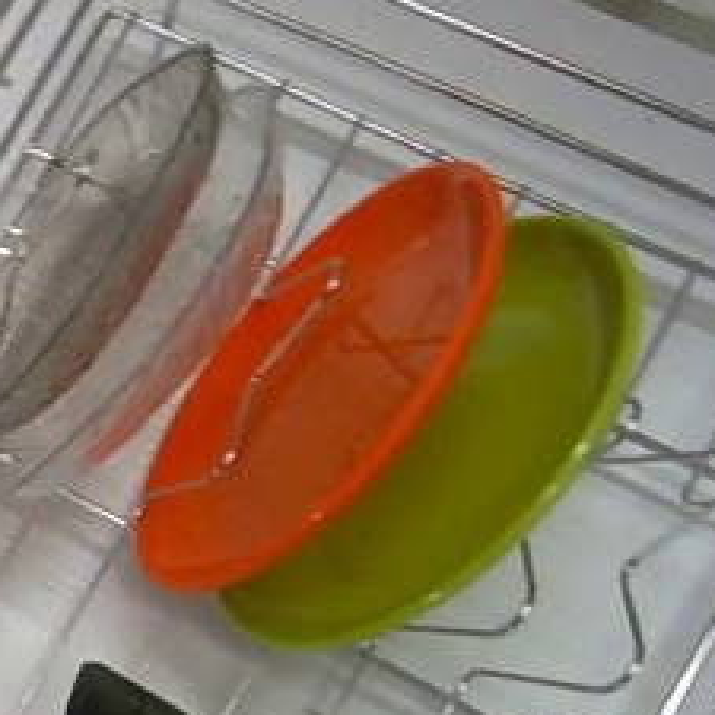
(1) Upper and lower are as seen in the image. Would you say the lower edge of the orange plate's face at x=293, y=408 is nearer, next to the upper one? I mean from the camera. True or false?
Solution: True.
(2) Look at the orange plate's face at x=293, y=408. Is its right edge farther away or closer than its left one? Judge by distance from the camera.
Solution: Closer.
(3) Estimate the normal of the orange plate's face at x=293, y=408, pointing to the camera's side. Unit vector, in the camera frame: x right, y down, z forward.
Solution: [-0.70, -0.57, -0.42]
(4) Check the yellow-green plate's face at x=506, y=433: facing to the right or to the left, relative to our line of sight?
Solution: Left.
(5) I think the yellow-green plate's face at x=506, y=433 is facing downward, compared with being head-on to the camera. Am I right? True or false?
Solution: False.
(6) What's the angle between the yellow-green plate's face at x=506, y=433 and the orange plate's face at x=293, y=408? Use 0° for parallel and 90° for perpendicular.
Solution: 4 deg.
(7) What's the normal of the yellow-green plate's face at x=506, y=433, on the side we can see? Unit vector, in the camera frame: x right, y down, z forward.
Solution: [-0.67, -0.57, -0.48]
